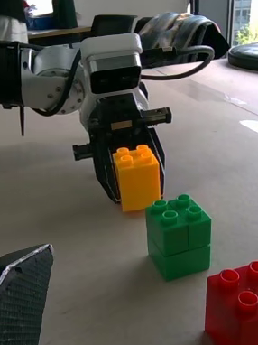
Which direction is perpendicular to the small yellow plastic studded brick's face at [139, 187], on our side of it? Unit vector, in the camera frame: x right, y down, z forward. x=0.18, y=0.49, z=-0.85
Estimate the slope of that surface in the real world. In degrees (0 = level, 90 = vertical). 85 degrees.
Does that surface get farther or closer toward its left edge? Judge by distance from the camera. Closer.
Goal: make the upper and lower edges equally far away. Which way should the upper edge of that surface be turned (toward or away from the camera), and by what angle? Turn it 32 degrees away from the camera.
